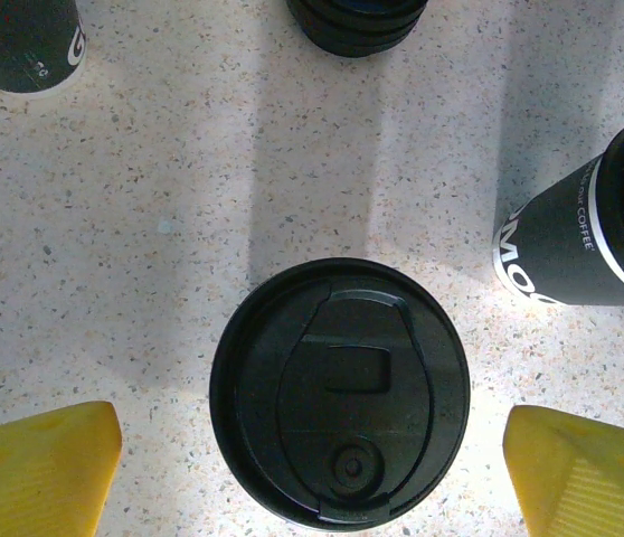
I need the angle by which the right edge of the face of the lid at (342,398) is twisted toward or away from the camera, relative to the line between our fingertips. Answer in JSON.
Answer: {"direction": "away", "degrees": 11}
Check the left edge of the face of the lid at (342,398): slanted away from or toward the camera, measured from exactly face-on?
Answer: toward
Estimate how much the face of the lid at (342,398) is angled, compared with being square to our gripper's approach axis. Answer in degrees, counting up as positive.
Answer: 34
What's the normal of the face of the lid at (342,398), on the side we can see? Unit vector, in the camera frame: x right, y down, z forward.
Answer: (0.19, -0.12, -0.97)
